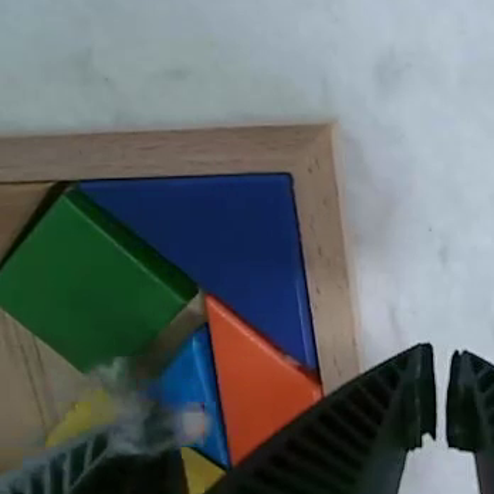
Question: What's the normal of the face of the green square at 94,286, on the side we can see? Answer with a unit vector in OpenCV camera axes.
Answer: (-0.36, 0.40, -0.84)

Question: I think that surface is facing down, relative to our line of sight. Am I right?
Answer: Yes.

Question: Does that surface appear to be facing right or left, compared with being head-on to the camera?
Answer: Left.

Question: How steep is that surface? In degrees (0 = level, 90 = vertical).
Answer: 1°.

